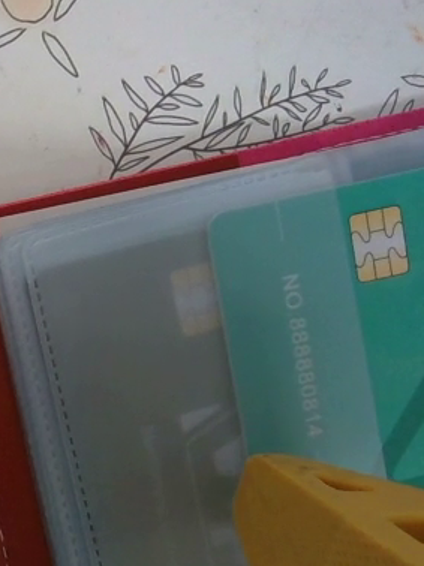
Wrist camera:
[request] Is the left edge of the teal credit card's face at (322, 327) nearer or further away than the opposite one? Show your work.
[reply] Normal (right, down, forward): x=0.49, y=0.04, z=-0.87
Result: nearer
